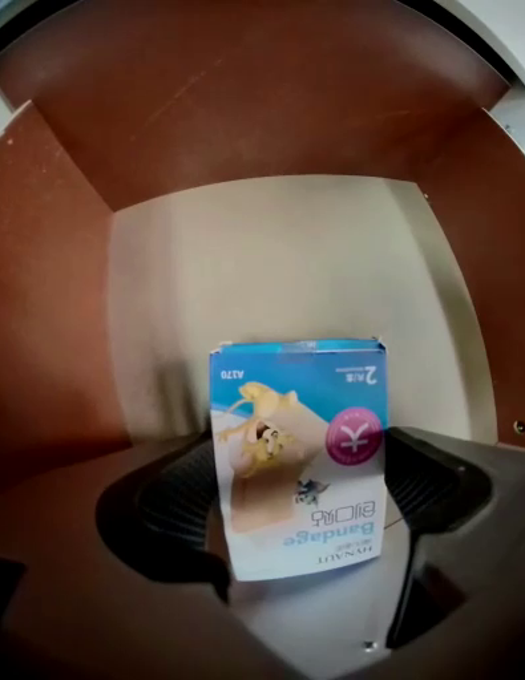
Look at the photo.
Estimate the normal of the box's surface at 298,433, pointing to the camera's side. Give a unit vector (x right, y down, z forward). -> x=-0.12, y=-0.09, z=-0.99
